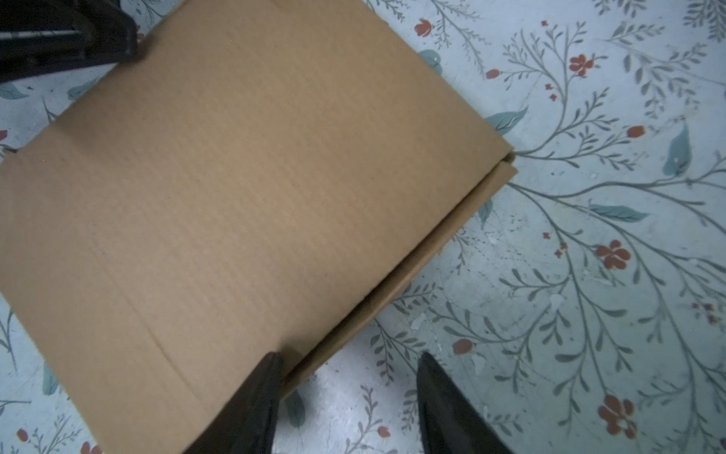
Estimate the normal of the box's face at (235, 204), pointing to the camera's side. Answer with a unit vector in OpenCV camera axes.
[-0.02, -0.14, -0.99]
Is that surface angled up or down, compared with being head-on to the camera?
Up.
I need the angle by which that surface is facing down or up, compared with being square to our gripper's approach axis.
Up by 36°.
